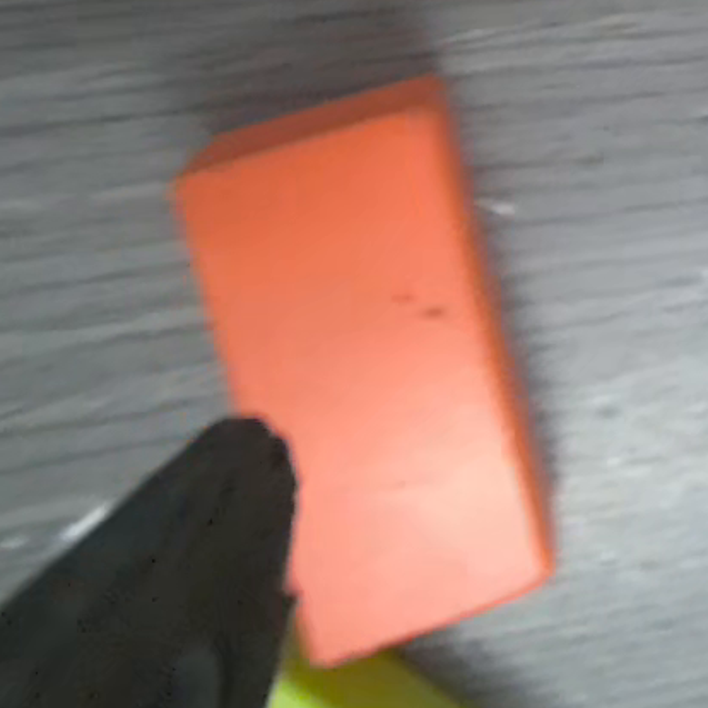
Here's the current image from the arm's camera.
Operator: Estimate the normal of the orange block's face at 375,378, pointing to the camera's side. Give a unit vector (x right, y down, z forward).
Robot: x=-0.13, y=0.43, z=-0.89
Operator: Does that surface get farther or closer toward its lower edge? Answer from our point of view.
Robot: farther
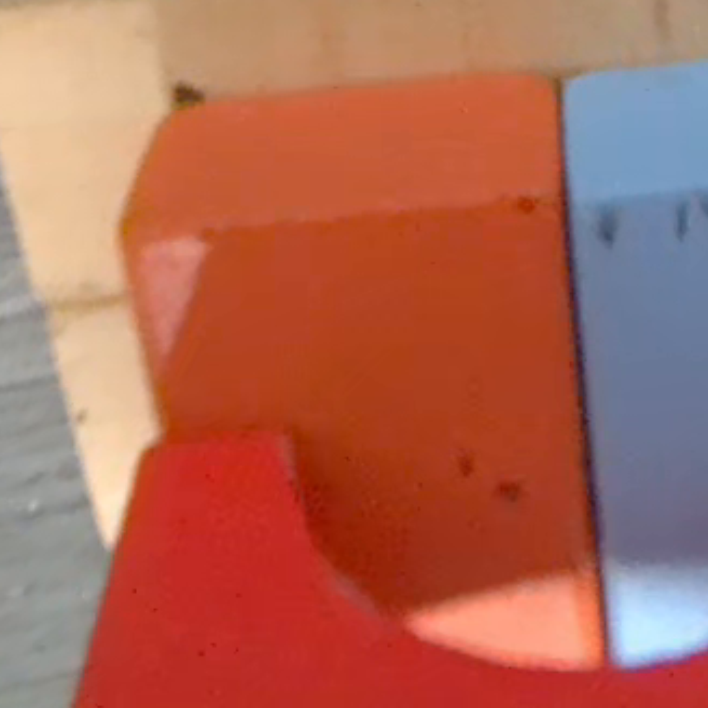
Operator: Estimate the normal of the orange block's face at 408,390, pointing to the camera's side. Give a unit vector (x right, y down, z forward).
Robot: x=-0.07, y=0.62, z=-0.78
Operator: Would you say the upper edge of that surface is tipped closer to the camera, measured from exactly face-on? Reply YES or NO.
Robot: YES
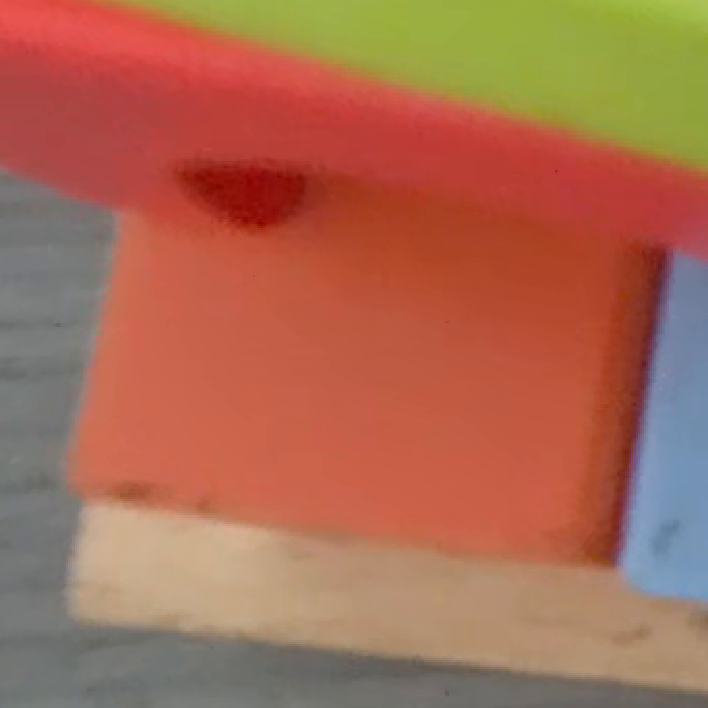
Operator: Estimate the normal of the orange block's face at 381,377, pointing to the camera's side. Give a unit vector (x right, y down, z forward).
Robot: x=-0.56, y=-0.12, z=-0.82
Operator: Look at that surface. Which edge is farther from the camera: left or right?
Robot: left
